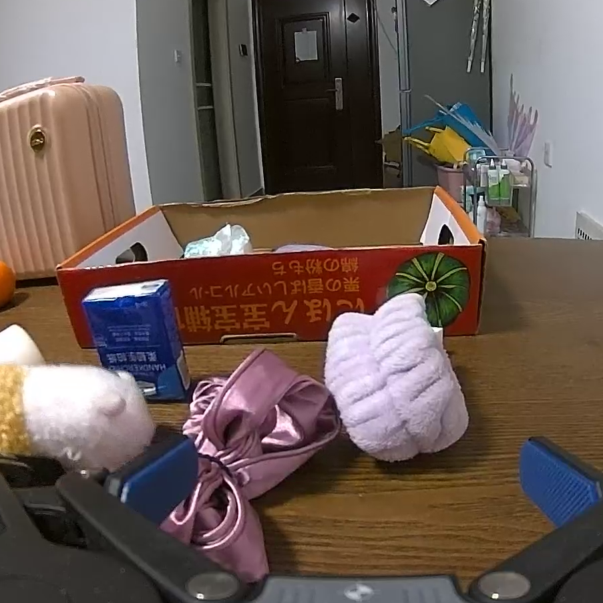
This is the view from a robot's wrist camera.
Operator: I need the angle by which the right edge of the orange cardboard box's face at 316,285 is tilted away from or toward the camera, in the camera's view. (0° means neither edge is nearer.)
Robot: 5 degrees toward
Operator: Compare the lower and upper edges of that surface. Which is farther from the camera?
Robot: lower
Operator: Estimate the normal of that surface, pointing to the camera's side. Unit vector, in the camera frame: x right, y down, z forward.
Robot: (-0.10, 0.44, -0.89)
